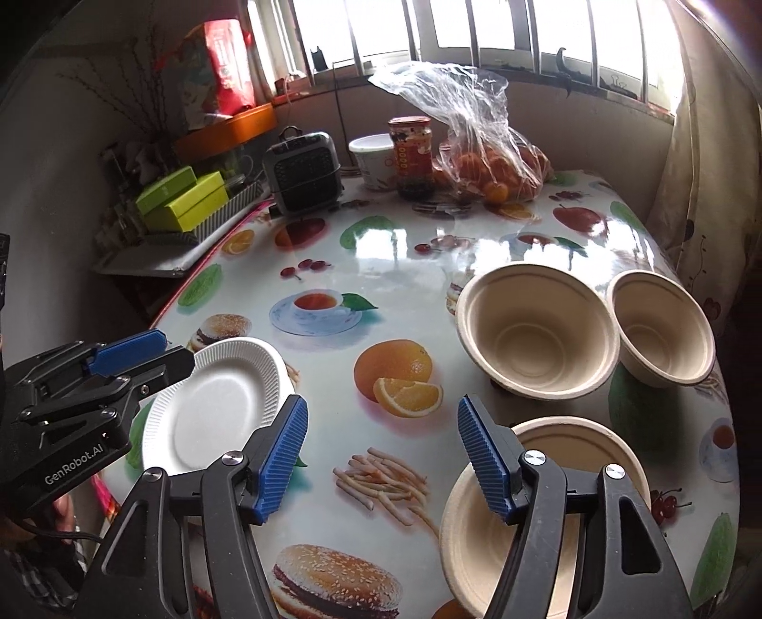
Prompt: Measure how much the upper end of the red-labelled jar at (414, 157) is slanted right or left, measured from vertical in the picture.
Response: 5° left

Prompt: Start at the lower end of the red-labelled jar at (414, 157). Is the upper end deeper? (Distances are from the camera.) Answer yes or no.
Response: no

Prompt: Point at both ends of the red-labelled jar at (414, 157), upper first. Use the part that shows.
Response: (410, 116) and (417, 199)

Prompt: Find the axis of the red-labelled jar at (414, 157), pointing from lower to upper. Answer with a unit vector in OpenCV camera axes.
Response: [-0.12, -0.70, -0.71]

